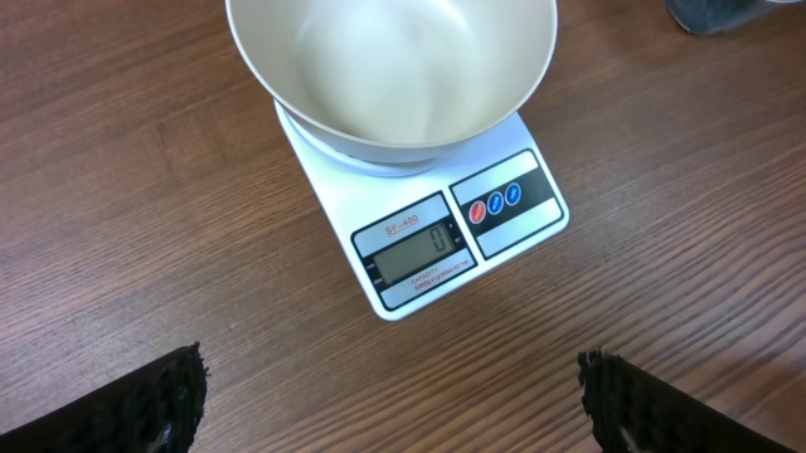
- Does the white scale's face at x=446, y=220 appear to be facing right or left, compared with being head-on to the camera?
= Right.
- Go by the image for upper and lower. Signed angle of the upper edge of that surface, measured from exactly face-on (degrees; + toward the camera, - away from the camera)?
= -8
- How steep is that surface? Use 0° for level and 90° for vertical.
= 6°.
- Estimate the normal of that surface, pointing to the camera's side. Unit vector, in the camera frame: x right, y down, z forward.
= (0.16, -0.11, -0.98)
